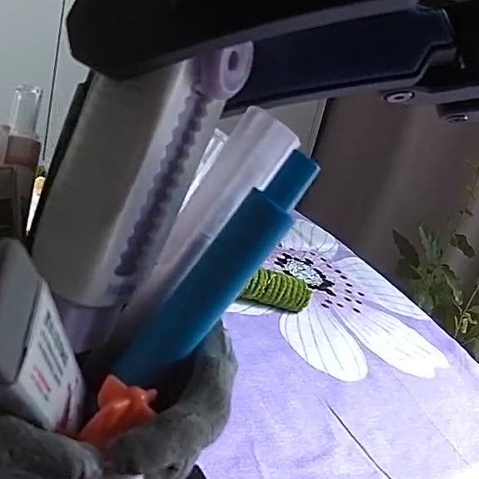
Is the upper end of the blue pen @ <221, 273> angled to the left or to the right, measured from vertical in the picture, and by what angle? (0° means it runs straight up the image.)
38° to the right

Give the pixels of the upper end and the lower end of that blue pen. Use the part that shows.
<308, 157> and <128, 386>

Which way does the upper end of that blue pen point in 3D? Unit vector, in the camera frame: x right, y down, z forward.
[0.62, -0.78, -0.06]

